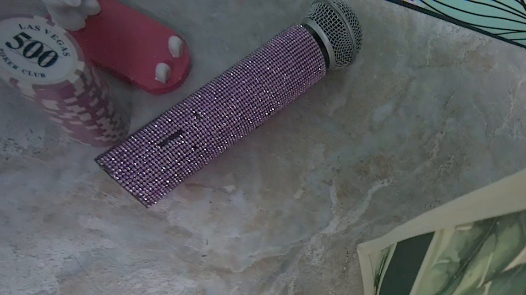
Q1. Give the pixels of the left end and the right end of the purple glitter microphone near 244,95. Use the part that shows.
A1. 123,188 and 353,12

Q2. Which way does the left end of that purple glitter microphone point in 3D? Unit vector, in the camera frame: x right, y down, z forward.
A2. x=-0.72, y=0.64, z=-0.27

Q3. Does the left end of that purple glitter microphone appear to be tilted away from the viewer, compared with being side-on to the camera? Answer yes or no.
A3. No.

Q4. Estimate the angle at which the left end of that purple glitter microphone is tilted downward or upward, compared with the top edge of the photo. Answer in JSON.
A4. {"direction": "down", "degrees": 37}

